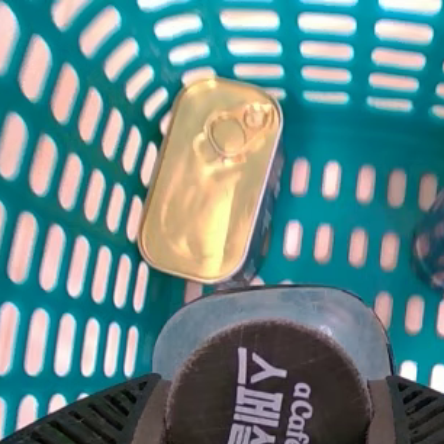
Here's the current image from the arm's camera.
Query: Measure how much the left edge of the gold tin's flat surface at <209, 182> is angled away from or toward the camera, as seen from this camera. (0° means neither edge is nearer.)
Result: 13 degrees away from the camera
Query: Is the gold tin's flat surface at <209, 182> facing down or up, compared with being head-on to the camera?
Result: Up
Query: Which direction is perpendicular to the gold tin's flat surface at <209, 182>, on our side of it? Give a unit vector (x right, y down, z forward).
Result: (-0.19, -0.27, -0.94)
